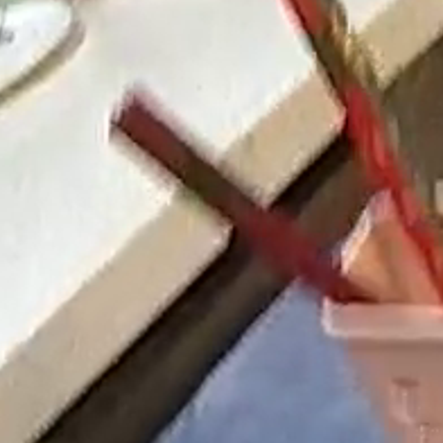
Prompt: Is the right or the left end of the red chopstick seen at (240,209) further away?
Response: The right end

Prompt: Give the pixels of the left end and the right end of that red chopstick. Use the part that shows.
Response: (119,106) and (363,310)

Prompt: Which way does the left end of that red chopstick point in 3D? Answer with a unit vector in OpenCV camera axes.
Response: x=-0.71, y=-0.58, z=-0.39

